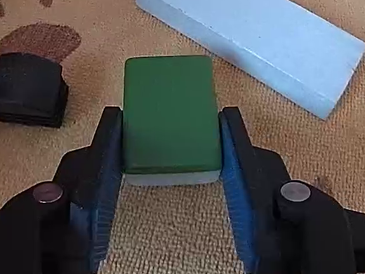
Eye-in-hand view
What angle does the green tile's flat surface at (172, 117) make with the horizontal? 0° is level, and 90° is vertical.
1°

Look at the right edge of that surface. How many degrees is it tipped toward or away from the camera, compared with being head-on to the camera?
3° toward

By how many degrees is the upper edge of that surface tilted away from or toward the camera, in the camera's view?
26° away

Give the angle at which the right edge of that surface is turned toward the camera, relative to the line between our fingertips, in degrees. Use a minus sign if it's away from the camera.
3

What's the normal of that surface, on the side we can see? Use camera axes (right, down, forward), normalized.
(-0.02, -0.40, -0.92)

